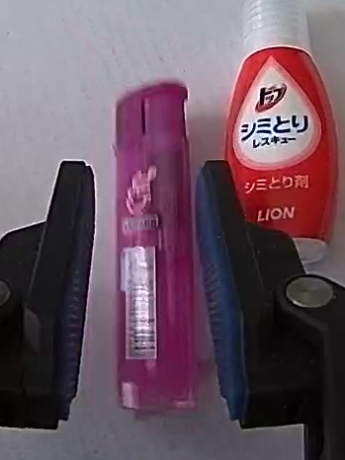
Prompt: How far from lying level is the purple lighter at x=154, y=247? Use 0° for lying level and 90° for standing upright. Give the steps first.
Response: Ends: upper x=155, y=82; lower x=153, y=410
Axis, lower to upper (right, down, forward): x=-0.01, y=-0.97, z=0.22
Up: x=-0.13, y=-0.28, z=-0.95
Result: 3 degrees

